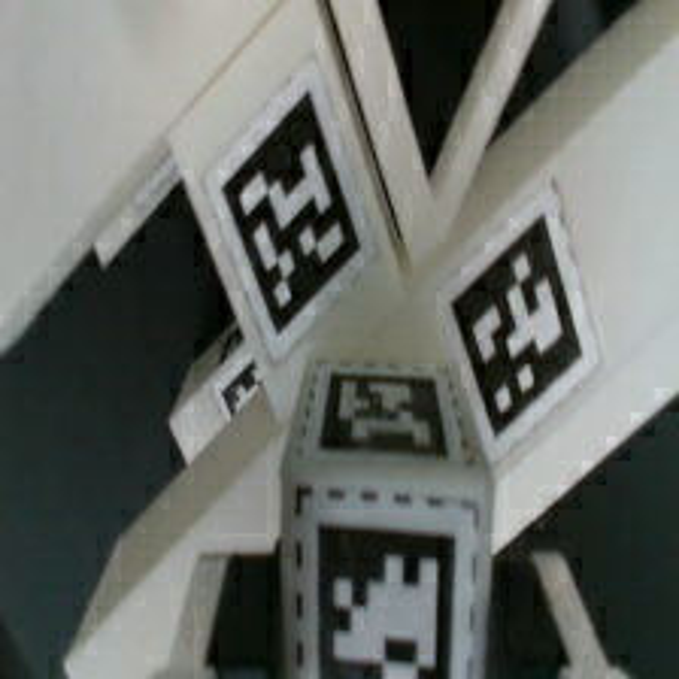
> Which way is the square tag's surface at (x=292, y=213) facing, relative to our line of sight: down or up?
Down
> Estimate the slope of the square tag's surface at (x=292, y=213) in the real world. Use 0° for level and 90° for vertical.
2°
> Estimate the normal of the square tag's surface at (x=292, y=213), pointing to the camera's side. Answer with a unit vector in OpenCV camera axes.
[0.01, 0.32, -0.95]
